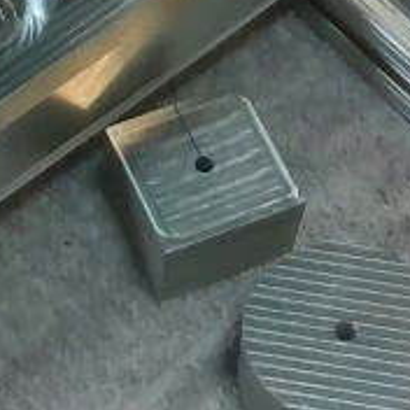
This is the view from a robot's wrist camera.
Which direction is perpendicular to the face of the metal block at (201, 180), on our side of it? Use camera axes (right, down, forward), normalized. [0.03, -0.48, -0.88]
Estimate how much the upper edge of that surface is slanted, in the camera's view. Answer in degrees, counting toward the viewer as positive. -29
